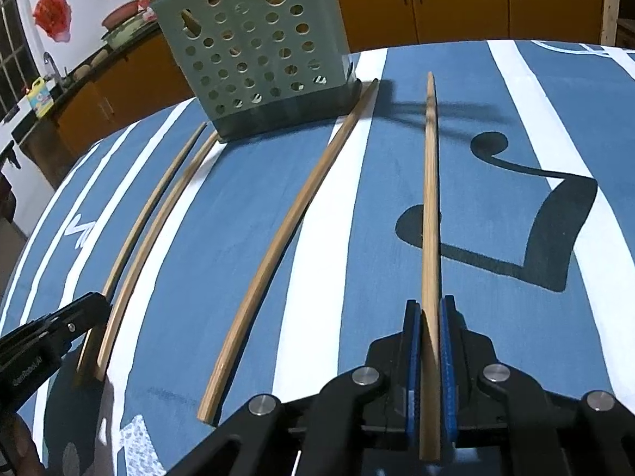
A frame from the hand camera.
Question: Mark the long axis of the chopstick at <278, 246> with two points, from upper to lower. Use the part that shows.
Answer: <379, 80> and <204, 422>

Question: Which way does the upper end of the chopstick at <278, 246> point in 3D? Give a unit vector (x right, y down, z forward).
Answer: x=0.38, y=-0.79, z=0.48

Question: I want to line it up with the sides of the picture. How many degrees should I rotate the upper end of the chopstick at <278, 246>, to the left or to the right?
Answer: turn it 27° left

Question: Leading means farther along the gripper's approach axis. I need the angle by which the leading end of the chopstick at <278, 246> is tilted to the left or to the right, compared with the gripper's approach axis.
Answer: 14° right

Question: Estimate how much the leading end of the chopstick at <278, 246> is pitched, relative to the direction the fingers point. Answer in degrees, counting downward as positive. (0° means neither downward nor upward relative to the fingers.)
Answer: -37

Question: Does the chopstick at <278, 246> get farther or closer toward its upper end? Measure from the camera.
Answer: farther

